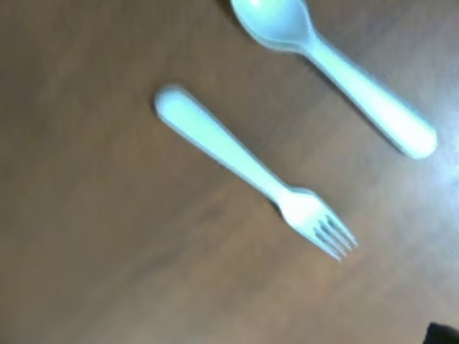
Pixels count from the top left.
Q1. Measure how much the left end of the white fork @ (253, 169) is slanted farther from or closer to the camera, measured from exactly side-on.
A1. closer by 15°

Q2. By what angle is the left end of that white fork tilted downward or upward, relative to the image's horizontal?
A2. up by 39°

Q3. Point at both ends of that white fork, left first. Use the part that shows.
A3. (157, 93) and (351, 249)

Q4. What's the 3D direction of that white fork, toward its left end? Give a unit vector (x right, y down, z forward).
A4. x=-0.77, y=-0.61, z=-0.20

